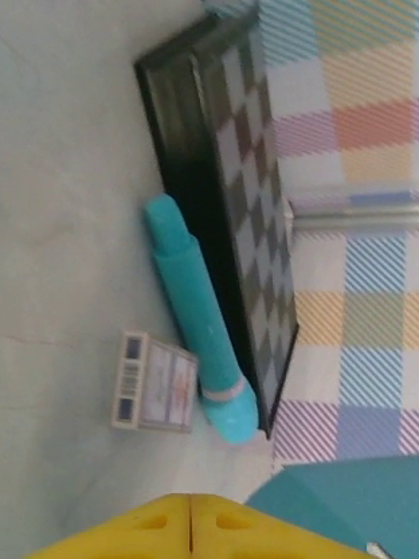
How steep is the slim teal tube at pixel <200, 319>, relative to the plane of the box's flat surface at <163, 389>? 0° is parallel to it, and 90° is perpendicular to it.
4 deg
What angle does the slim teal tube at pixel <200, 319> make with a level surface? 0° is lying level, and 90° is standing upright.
4 deg
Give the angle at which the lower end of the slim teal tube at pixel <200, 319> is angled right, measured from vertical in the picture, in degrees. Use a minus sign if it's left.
20
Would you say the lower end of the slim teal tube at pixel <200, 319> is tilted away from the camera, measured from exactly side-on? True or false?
true
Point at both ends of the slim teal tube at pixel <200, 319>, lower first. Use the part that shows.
<245, 440> and <155, 197>
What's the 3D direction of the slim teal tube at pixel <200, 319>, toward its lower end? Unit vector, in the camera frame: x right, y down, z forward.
x=0.28, y=0.81, z=0.51
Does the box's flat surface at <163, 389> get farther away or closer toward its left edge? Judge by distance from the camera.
closer
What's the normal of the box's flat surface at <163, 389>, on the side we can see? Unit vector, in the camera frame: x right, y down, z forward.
x=0.94, y=-0.02, z=-0.35
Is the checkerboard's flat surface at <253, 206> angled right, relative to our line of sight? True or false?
true
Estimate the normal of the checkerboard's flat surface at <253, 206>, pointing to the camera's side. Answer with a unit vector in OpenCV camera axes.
x=0.94, y=0.00, z=-0.35
